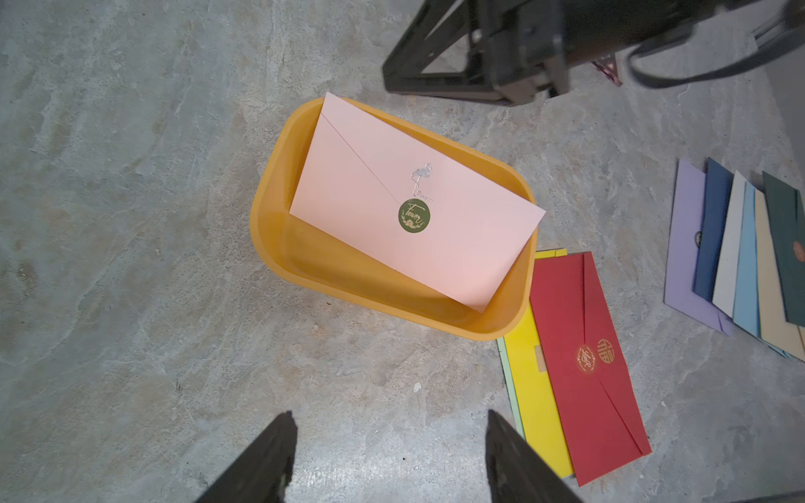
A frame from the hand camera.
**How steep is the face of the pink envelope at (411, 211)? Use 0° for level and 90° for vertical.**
35 degrees

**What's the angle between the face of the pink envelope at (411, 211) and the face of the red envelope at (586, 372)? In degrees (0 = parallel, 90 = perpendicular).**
37 degrees

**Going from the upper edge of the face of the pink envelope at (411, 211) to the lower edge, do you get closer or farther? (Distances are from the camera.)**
Farther

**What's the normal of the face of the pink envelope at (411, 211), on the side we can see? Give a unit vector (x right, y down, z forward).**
x=-0.06, y=0.29, z=-0.96

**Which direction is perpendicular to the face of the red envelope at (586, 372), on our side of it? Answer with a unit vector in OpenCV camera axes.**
x=0.27, y=-0.25, z=-0.93

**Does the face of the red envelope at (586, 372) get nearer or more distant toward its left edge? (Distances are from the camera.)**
Nearer

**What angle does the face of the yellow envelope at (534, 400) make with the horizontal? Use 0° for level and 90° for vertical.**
1 degree

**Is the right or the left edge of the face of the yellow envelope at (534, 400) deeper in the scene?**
Right

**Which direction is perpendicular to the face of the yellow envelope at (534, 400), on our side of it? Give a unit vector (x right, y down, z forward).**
x=0.25, y=-0.23, z=-0.94

